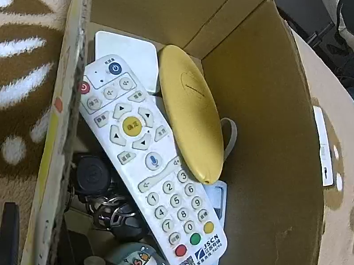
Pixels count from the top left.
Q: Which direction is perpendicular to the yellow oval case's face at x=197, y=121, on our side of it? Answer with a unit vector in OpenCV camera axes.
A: [0.64, -0.48, -0.59]
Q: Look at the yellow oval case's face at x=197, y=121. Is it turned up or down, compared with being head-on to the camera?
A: up
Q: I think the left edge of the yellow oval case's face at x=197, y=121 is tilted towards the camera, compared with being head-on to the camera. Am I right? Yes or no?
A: yes
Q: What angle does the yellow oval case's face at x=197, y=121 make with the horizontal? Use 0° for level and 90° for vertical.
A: 16 deg
